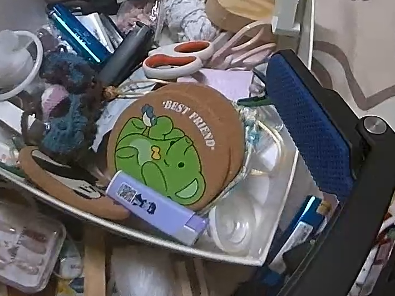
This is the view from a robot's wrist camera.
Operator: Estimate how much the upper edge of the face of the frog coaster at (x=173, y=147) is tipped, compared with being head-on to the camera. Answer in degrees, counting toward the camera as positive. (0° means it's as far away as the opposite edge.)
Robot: 2
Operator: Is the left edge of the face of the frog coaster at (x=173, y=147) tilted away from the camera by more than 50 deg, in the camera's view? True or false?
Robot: False
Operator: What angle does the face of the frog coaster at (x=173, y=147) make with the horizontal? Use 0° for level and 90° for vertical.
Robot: 25 deg
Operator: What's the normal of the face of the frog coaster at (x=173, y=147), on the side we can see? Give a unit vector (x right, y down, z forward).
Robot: (-0.39, 0.03, -0.92)
